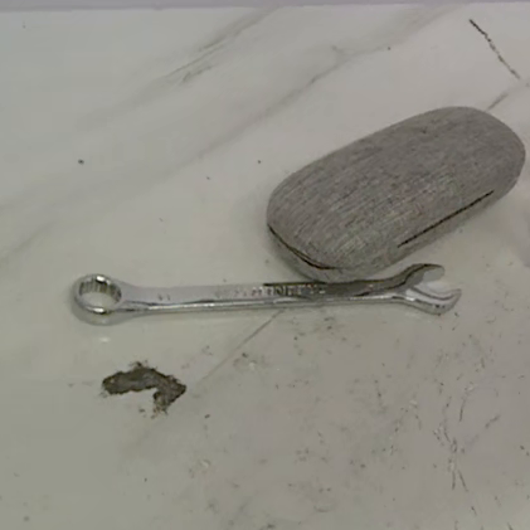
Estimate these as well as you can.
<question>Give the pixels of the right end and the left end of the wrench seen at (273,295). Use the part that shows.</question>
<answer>(458,286) and (71,304)</answer>
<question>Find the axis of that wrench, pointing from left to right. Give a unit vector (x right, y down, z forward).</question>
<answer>(0.98, -0.05, 0.20)</answer>
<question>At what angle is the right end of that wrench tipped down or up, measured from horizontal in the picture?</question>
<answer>3° up</answer>
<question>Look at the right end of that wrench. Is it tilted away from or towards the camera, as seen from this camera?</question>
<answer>away from the camera</answer>
